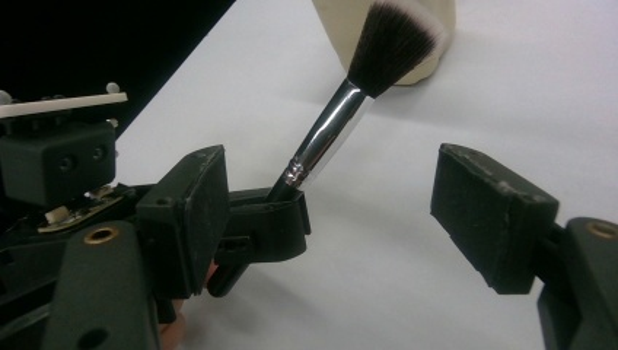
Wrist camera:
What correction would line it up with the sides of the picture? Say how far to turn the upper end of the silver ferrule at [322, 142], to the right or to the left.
turn it to the left by 36 deg
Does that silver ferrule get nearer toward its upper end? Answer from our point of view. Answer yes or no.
yes
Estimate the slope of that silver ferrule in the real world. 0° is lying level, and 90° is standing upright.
22 deg
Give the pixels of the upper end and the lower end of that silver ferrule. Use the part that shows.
[359, 89] and [285, 192]
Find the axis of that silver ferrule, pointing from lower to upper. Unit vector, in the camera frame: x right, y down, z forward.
x=0.56, y=-0.77, z=-0.29
